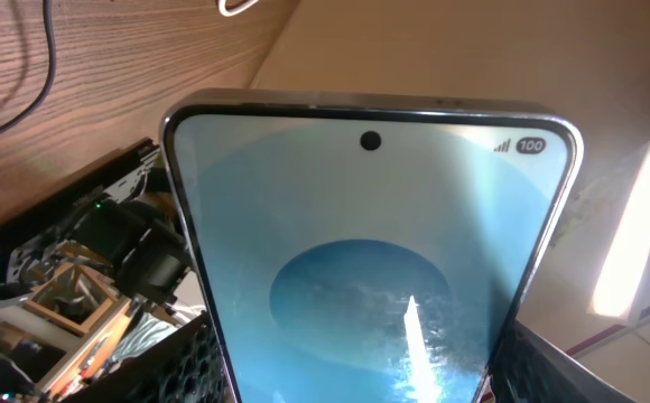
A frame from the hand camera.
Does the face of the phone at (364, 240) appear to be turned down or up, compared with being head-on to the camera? Down
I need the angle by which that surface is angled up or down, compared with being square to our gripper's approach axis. 4° down
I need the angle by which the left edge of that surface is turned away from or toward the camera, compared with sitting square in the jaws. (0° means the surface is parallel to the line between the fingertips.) 0°
